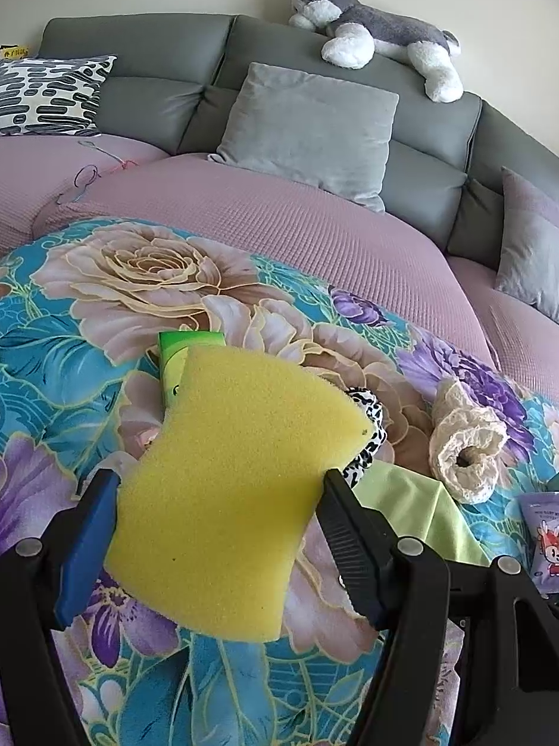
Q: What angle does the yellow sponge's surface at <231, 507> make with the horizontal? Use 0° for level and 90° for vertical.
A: 21°
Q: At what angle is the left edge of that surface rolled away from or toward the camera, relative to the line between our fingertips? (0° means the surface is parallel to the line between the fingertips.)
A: 2° away
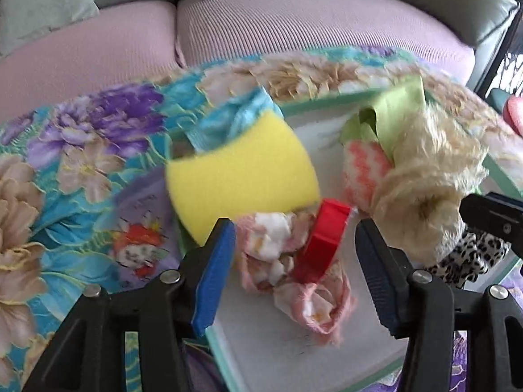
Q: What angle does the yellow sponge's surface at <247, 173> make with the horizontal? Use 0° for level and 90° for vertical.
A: 30°
